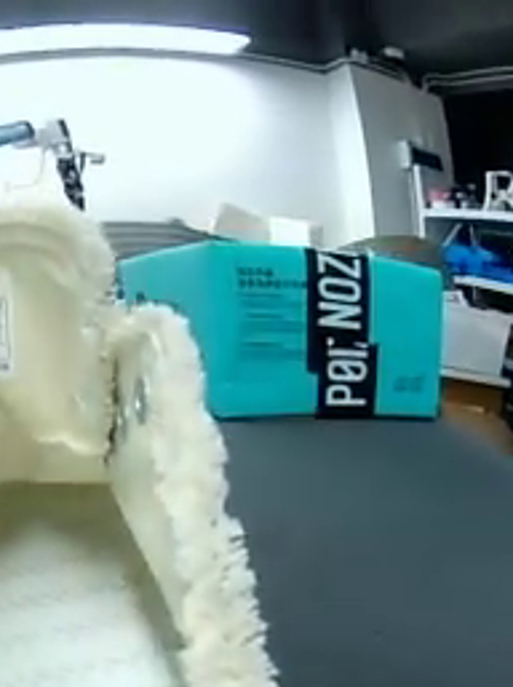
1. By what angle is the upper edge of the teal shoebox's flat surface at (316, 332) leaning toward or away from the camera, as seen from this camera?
7 degrees toward
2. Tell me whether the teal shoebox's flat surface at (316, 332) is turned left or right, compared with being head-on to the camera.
right
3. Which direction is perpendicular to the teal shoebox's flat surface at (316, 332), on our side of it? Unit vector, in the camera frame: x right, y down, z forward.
x=0.40, y=0.12, z=-0.91
